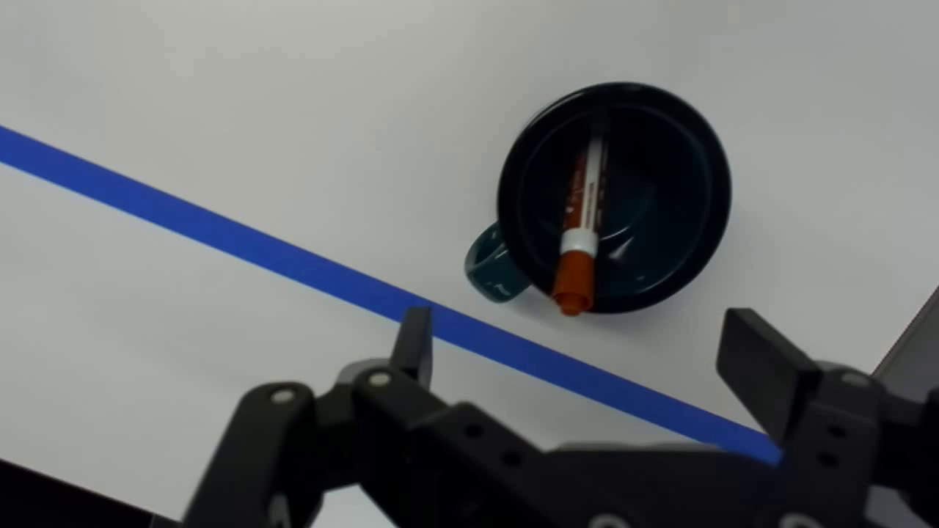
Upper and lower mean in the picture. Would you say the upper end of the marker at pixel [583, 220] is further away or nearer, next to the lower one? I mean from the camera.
further away
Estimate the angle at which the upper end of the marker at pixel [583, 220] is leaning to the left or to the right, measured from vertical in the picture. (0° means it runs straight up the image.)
to the right by 8°
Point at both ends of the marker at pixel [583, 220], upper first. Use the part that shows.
[597, 122] and [568, 315]
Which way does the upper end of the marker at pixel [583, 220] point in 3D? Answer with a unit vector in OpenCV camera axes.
(0.22, -0.84, 0.50)
